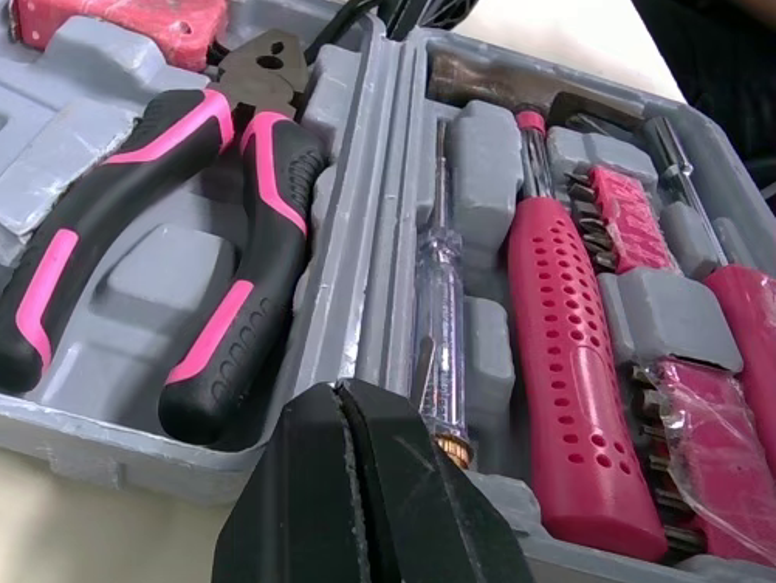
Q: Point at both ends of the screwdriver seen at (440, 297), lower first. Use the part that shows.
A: (439, 468) and (440, 121)
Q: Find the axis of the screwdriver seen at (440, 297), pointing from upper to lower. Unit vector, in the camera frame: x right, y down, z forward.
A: [-0.06, 0.66, -0.75]
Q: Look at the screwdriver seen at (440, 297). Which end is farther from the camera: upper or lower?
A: the upper end
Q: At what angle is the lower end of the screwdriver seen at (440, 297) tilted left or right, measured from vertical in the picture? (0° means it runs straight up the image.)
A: 0°
